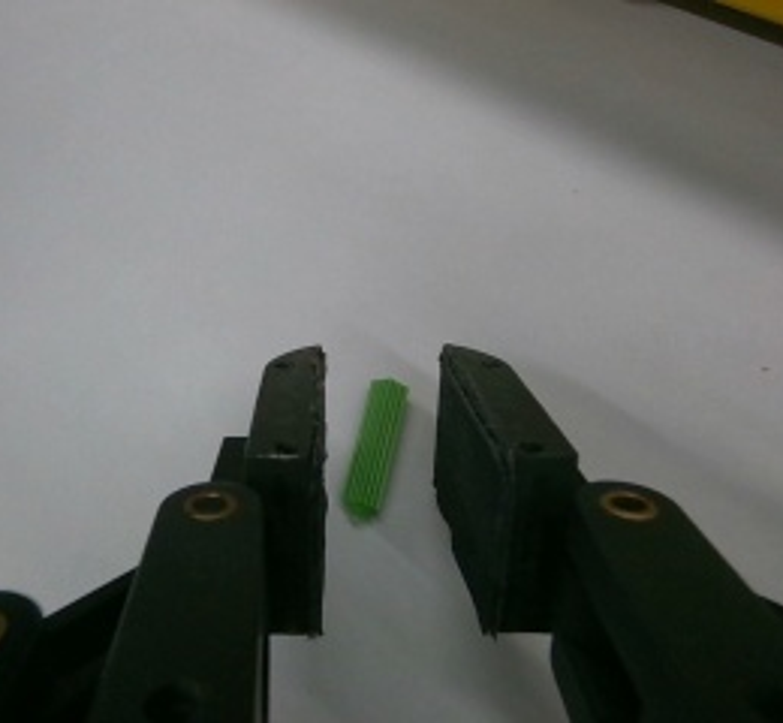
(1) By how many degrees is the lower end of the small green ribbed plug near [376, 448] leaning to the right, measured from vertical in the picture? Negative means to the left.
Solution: -14
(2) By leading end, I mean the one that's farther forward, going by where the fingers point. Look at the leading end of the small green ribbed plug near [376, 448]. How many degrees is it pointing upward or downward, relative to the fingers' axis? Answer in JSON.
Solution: {"direction": "up", "degrees": 47}
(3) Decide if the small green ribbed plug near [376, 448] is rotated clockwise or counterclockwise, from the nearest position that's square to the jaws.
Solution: CW.
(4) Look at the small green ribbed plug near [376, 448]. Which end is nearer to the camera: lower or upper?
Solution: Lower.
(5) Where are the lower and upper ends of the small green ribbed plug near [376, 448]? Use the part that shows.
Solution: [358, 520] and [392, 378]
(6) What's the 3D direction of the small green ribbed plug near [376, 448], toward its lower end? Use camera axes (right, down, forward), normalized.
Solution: [-0.21, 0.87, -0.44]
